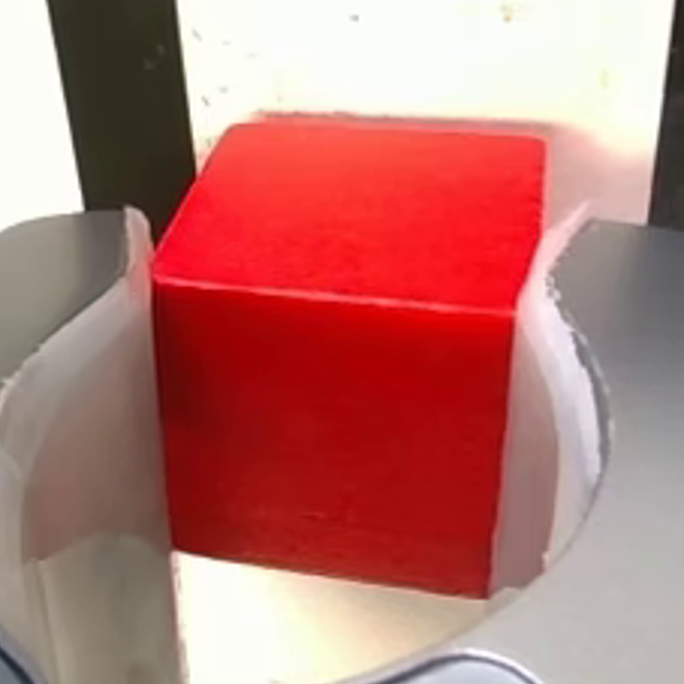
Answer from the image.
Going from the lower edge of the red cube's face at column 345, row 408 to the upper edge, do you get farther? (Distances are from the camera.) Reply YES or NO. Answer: NO
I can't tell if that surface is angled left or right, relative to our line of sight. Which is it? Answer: left
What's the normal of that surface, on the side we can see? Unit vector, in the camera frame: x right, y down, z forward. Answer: x=-0.15, y=0.46, z=-0.87
